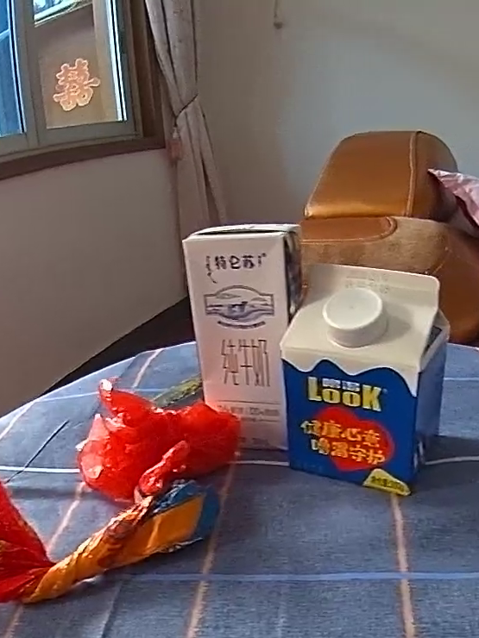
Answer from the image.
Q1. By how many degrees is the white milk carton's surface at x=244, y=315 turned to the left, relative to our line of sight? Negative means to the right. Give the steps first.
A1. Normal (right, down, forward): [-0.31, 0.33, -0.89]
Result: 19

